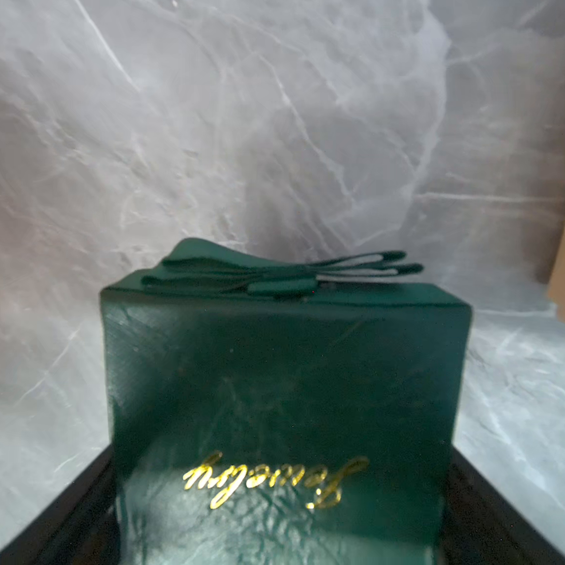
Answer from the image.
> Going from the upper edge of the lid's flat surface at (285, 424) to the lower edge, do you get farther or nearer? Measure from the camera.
Farther.
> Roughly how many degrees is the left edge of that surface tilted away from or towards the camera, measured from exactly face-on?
0 deg.
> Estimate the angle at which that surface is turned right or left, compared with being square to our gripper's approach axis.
Left by 1 deg.
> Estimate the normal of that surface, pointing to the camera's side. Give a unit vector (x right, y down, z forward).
[-0.01, 0.20, -0.98]
